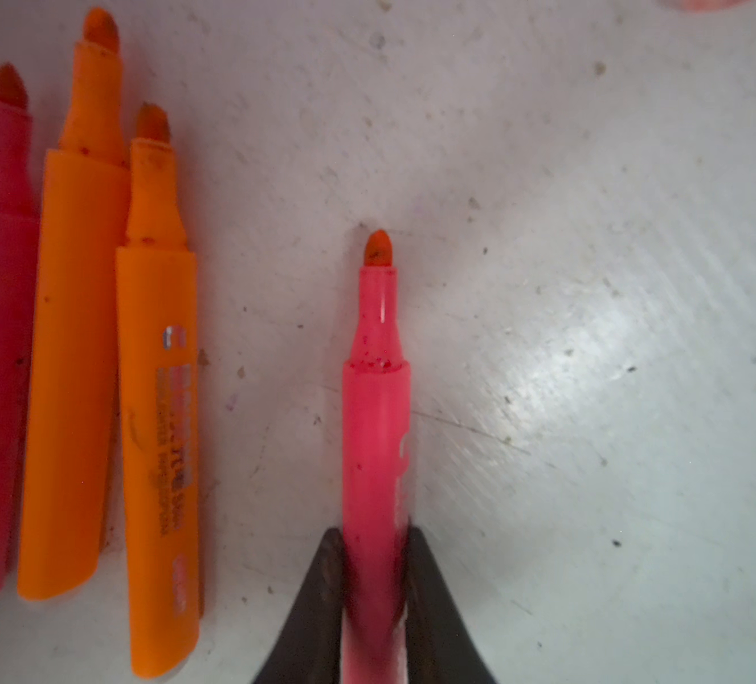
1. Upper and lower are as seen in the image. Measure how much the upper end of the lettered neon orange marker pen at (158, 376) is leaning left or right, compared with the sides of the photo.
Left by 1°
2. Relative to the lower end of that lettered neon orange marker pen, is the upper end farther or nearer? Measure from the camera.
Nearer
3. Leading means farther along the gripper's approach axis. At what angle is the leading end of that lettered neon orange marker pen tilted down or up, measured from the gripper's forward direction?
Up by 72°
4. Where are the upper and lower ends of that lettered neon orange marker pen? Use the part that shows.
(154, 105) and (164, 673)
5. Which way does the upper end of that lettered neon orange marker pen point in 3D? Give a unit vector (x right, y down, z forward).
x=0.07, y=-0.98, z=-0.16
